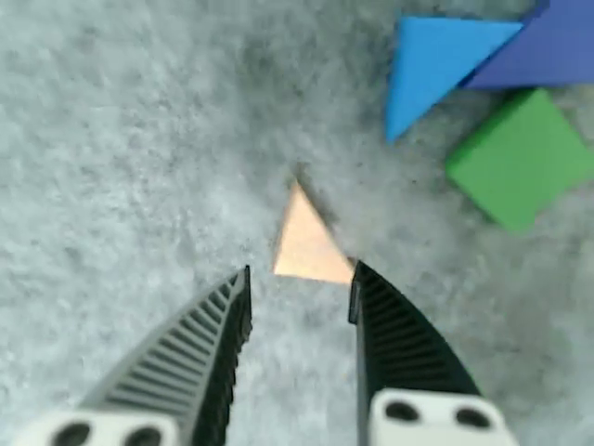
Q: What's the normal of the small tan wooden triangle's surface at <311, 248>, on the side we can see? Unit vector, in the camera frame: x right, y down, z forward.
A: x=0.15, y=0.49, z=-0.86
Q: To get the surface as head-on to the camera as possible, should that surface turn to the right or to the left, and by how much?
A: Turn it left by 12 deg
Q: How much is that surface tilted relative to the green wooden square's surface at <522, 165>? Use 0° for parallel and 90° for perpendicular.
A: 5 deg
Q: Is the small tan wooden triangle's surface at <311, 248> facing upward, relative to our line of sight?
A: No
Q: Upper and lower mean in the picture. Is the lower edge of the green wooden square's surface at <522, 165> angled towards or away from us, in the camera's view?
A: Away
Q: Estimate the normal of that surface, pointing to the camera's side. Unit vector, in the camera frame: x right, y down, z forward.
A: x=0.06, y=0.49, z=-0.87
